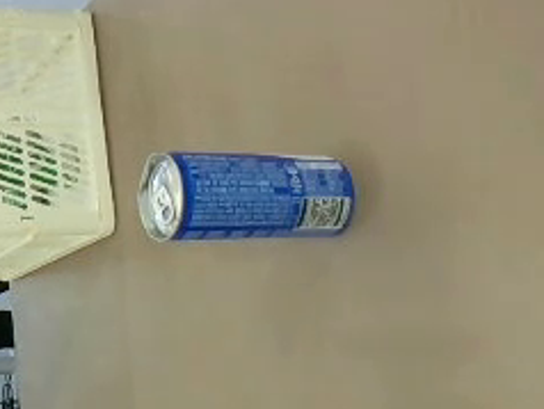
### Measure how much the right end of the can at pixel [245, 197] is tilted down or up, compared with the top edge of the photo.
1 degree down

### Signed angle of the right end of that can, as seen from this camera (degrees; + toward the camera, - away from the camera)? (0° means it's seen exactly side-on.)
-28

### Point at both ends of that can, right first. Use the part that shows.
[353, 200] and [138, 196]

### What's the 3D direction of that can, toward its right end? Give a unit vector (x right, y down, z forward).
[0.88, 0.01, 0.48]

